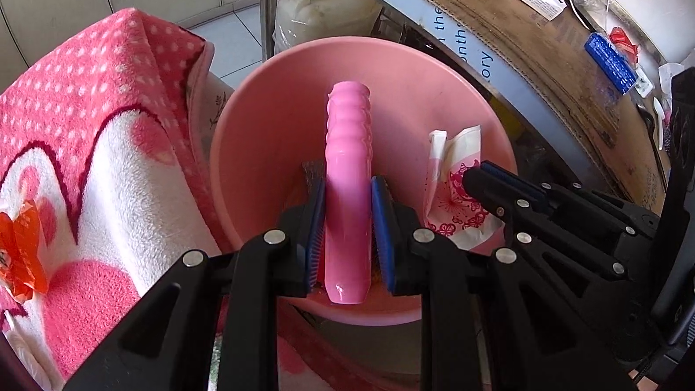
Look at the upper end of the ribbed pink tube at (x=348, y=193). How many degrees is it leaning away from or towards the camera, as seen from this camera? away by 13°
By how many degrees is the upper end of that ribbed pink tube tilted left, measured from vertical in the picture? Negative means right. 1
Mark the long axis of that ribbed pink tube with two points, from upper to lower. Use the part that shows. (x=347, y=81) and (x=350, y=304)
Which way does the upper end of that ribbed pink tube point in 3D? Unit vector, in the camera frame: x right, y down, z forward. [-0.01, -0.98, 0.19]
